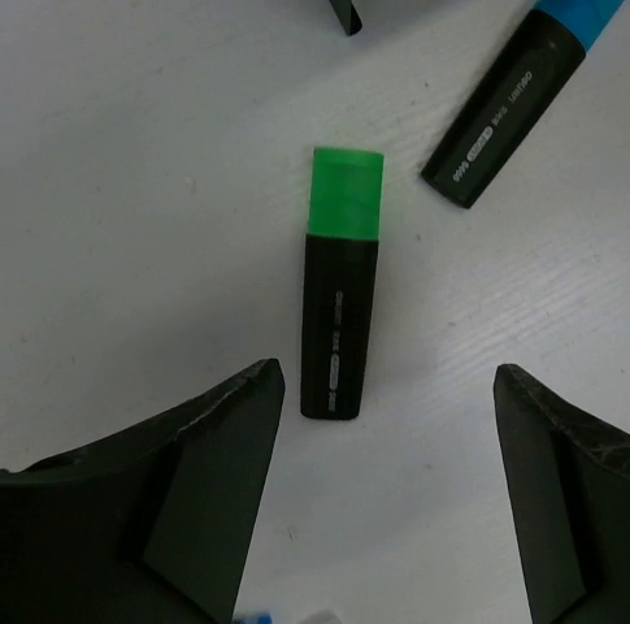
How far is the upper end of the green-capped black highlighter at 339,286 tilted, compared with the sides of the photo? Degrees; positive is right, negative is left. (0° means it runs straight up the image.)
5

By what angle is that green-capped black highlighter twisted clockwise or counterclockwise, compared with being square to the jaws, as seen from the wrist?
9° clockwise

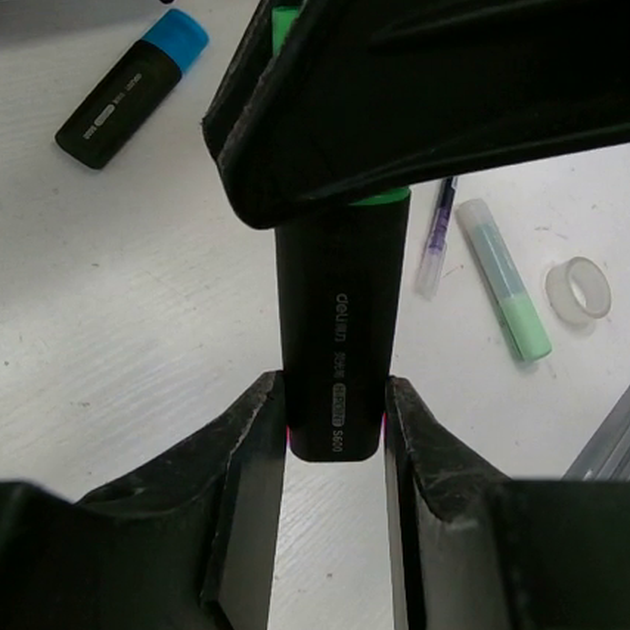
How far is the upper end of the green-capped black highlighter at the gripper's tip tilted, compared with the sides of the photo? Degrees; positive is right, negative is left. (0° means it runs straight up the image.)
2

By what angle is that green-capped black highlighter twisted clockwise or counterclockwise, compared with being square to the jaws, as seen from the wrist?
3° clockwise

